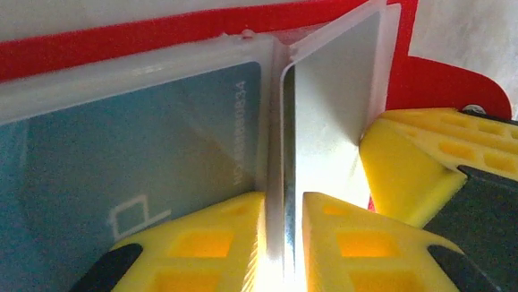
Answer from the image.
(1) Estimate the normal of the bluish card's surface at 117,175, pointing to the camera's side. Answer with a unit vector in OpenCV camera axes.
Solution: x=0.69, y=0.38, z=-0.62
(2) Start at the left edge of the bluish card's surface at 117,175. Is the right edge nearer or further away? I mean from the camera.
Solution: further away
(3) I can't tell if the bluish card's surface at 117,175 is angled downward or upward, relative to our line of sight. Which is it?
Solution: downward
